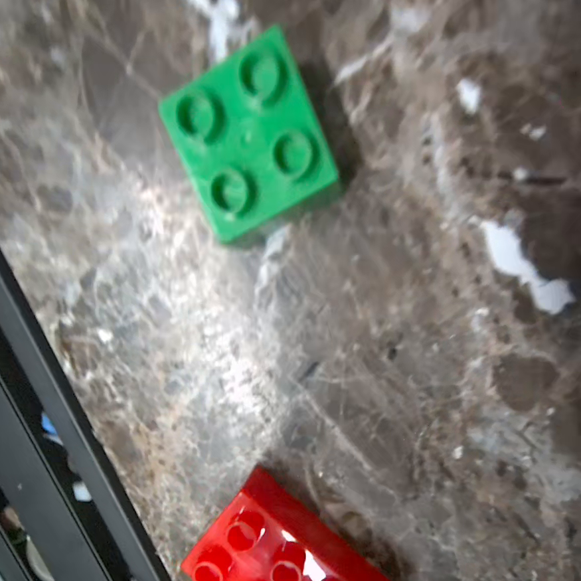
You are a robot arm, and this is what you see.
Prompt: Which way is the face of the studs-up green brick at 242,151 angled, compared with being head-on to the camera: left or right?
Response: left

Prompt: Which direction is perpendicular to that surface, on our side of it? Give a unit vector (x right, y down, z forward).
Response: x=-0.15, y=0.00, z=-0.99

